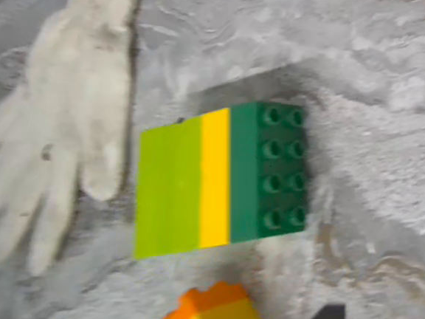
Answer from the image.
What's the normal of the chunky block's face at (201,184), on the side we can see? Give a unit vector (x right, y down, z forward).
(-0.79, -0.05, -0.62)
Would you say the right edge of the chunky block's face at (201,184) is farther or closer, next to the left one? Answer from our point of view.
Closer.
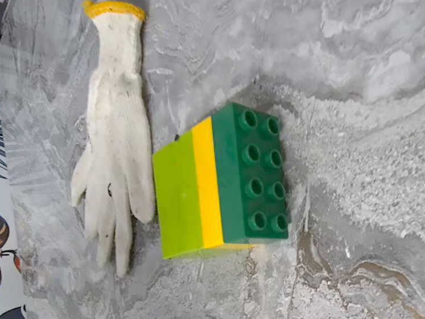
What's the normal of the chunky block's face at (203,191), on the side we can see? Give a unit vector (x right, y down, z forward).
(-0.81, -0.14, -0.56)
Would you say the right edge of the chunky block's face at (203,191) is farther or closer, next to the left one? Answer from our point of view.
Closer.
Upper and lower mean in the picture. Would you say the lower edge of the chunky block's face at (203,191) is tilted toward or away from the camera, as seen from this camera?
Toward.
